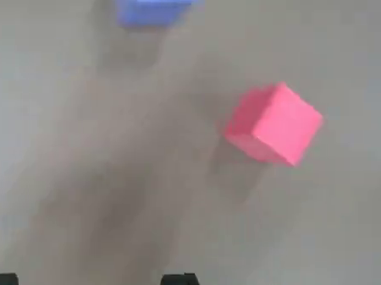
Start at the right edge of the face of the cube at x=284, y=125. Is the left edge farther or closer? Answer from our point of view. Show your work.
Normal (right, down, forward): (0.44, 0.00, -0.90)
Result: closer
